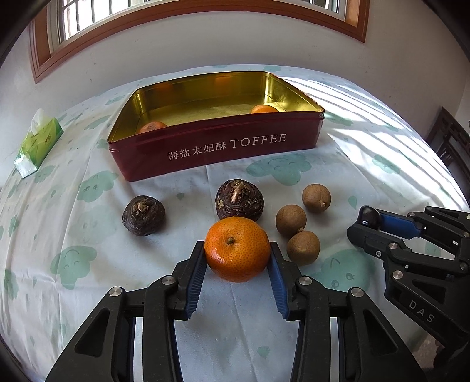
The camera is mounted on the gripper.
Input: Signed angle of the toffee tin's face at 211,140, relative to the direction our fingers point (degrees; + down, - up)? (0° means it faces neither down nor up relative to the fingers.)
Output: 36
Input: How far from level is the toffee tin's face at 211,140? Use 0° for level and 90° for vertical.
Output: 88 deg
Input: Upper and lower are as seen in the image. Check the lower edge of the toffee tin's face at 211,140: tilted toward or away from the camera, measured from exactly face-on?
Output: Away from the camera
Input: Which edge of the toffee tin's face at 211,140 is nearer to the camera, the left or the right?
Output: The left edge
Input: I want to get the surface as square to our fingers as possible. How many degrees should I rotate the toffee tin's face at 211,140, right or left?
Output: Turn it left by 19 deg
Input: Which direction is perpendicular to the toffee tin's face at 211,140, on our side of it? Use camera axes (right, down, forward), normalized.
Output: (0.26, 0.73, -0.63)
